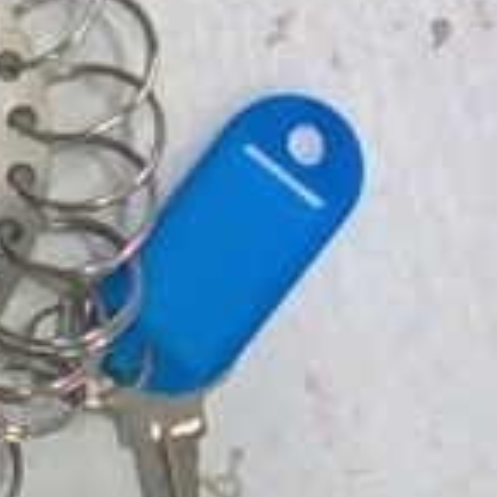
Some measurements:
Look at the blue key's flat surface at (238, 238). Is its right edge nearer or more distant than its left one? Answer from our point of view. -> more distant
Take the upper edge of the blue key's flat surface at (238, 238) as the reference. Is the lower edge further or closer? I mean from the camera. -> closer
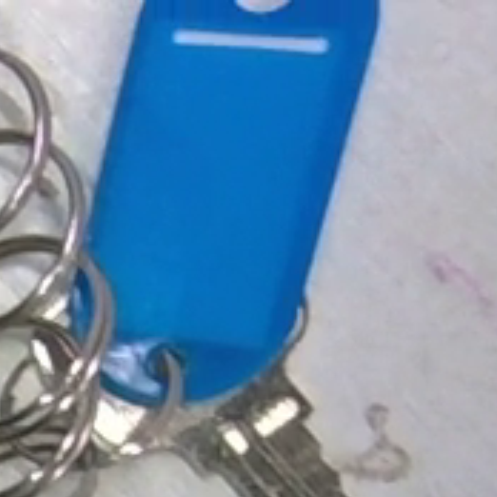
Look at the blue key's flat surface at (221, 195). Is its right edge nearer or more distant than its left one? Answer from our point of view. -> more distant
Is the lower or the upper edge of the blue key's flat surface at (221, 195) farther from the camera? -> the upper edge
